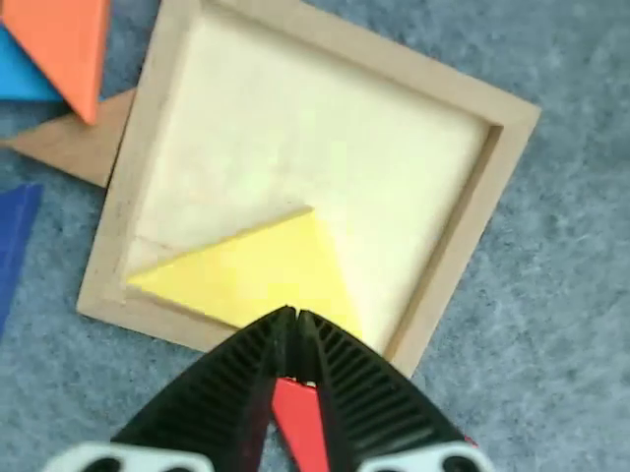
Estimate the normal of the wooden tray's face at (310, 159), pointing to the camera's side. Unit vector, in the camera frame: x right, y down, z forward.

[0.04, 0.25, -0.97]

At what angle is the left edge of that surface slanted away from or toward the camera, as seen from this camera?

2 degrees toward the camera

